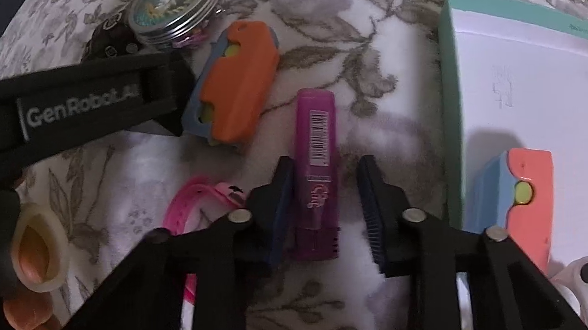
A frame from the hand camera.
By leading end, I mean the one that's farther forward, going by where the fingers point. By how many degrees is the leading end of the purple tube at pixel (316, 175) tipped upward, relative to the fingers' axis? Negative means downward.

49

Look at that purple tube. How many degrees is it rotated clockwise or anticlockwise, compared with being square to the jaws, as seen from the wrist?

anticlockwise by 1°

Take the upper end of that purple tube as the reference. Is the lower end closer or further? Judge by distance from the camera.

closer

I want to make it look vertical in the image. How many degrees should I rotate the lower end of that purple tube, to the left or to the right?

0°

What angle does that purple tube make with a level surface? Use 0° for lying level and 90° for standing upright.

2°

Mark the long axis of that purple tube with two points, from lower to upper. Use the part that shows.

(316, 260) and (316, 88)

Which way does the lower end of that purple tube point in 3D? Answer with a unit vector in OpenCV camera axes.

(-0.03, 0.98, -0.18)

